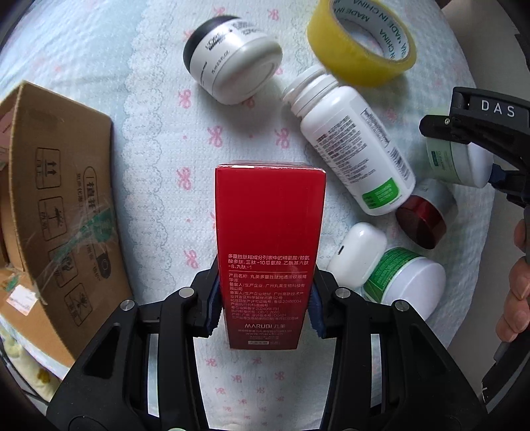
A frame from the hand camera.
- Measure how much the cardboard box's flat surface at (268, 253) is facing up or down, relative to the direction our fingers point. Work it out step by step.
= Normal (right, down, forward): x=0.03, y=0.31, z=-0.95
Fingers: x=-0.01, y=-0.32, z=0.95
Result: up by 1°
